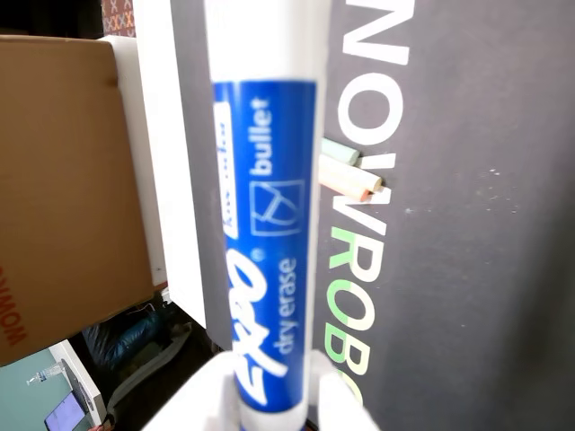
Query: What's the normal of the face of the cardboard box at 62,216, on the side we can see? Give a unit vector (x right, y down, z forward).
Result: [0.68, 0.27, -0.68]
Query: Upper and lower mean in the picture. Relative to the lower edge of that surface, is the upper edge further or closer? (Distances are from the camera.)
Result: Closer.
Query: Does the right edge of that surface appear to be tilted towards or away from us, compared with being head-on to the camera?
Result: Away.
